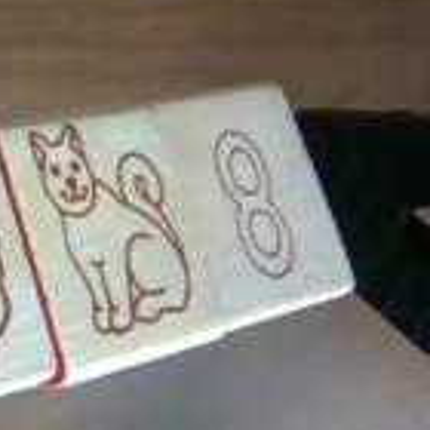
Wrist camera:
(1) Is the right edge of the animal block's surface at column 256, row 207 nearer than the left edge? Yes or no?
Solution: no
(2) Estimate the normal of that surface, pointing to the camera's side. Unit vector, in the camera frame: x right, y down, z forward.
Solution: x=0.76, y=-0.14, z=-0.63
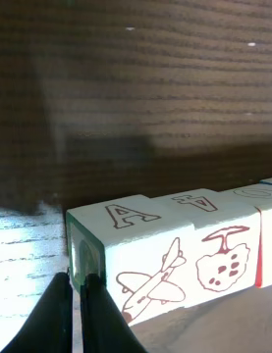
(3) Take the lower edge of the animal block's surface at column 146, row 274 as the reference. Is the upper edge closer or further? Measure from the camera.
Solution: closer
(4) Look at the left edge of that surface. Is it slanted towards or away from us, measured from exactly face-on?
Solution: towards
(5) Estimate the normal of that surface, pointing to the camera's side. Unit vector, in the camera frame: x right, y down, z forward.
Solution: x=0.51, y=0.21, z=-0.83
